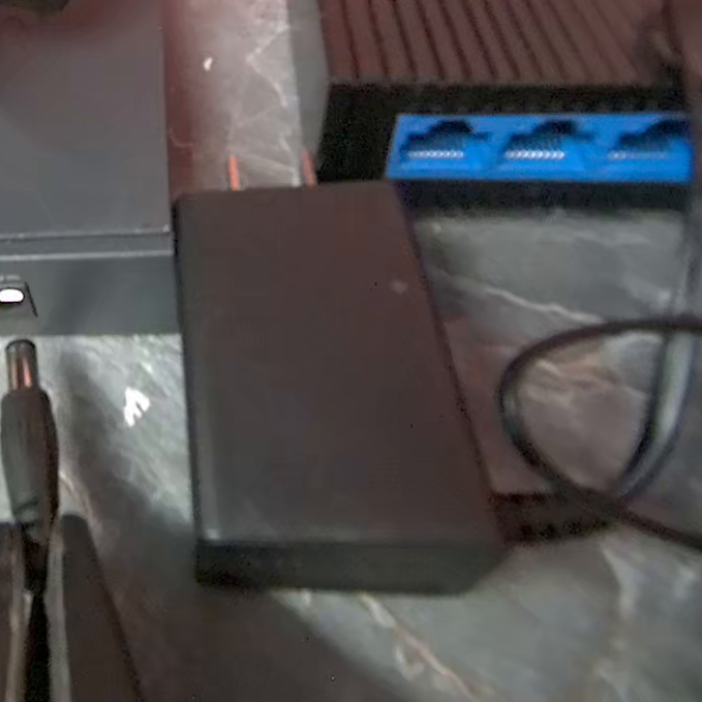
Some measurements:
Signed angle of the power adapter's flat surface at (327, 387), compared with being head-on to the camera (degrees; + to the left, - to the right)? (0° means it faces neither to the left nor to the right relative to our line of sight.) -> -9
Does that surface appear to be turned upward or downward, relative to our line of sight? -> Up.
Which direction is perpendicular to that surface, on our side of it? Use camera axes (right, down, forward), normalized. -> (0.17, -0.45, -0.88)
